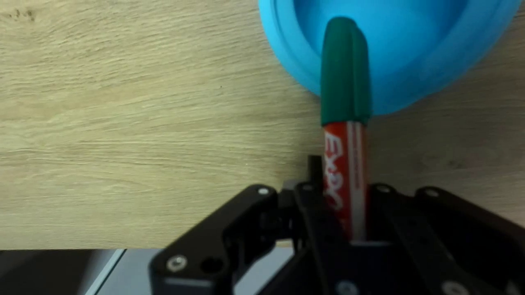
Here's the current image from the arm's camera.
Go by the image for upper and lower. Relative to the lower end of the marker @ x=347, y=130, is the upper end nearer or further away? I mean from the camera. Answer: Further away
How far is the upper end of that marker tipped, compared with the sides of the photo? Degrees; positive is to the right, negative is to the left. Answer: 0
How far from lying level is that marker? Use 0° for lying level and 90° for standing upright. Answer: 37°
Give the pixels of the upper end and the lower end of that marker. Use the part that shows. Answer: x=346, y=16 and x=347, y=240
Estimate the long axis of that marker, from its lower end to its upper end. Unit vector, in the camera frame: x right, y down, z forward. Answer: [0.03, -0.99, 0.11]
